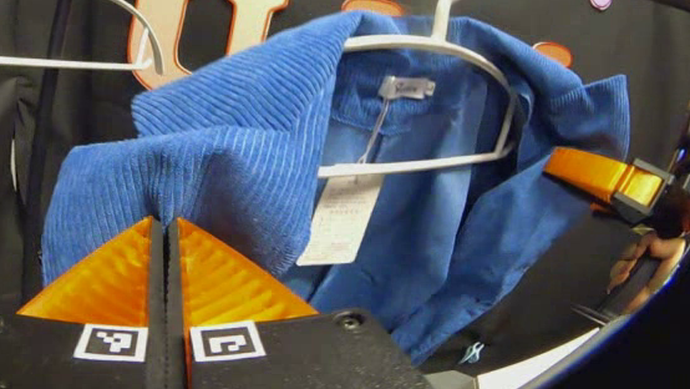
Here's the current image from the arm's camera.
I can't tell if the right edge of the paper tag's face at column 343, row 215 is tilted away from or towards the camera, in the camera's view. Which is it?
Away from the camera.

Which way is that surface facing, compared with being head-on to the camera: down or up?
Down.

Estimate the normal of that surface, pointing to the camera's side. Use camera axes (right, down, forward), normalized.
[0.49, 0.52, -0.70]

